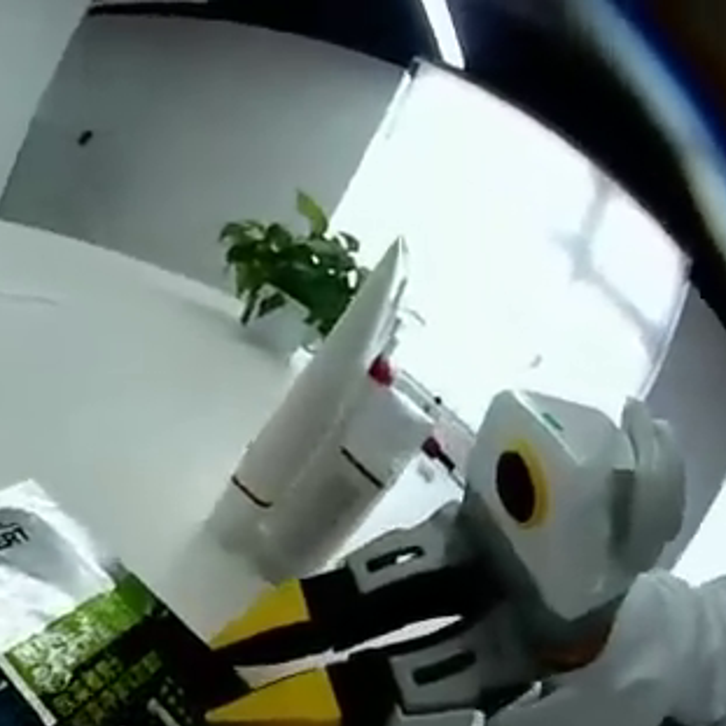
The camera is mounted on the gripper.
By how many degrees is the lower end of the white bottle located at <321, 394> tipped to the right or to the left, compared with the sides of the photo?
Left by 34°.
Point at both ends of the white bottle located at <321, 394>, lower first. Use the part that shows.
<217, 536> and <412, 248>
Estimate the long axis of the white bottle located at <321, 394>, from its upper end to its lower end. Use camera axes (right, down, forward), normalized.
(-0.59, 0.81, 0.05)
